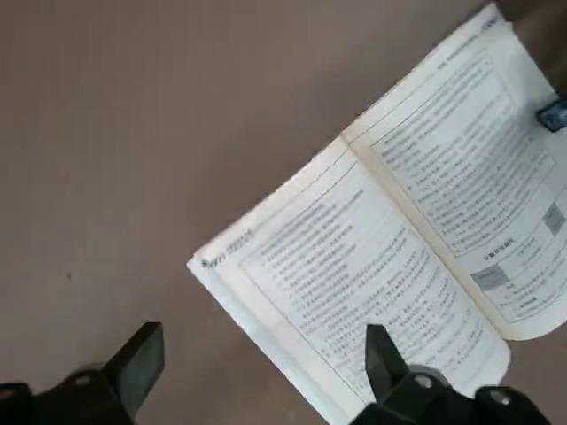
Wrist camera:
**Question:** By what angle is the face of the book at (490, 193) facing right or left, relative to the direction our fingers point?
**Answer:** 10° right

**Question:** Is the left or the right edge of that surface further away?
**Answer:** Right

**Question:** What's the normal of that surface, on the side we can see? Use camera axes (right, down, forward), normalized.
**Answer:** (0.15, 0.03, -0.99)

